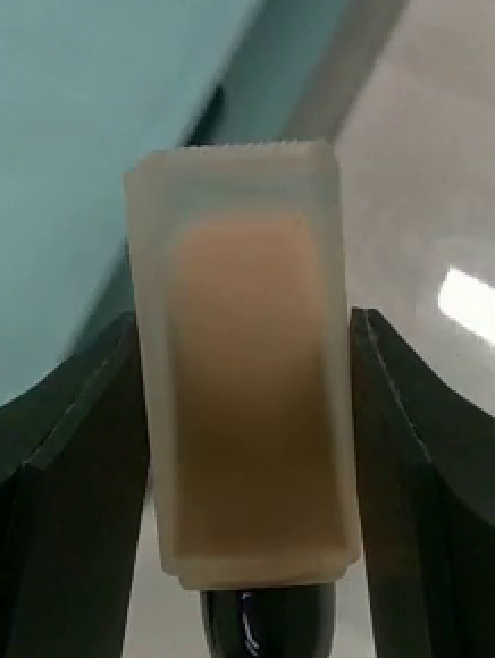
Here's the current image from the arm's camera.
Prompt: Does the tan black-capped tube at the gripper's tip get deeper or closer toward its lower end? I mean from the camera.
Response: Deeper.

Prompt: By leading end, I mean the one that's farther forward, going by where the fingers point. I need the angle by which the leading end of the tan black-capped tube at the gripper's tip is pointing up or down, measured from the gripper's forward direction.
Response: Up by 41°.

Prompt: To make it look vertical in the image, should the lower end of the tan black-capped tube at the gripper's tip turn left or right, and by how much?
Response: Turn it left by 3°.

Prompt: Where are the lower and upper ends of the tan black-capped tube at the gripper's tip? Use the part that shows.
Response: (x=262, y=589) and (x=237, y=145)

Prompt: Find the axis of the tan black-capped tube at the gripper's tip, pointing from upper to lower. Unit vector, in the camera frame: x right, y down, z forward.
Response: (0.06, 0.99, 0.14)

